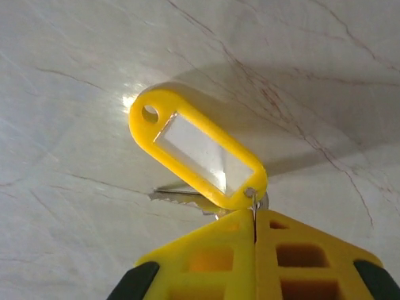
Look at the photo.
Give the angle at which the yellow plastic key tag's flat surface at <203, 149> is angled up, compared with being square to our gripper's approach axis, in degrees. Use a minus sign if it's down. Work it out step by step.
Normal (right, down, forward): [-0.17, 0.57, -0.80]
Fingers: [0.14, -0.55, 0.82]
Result: -1
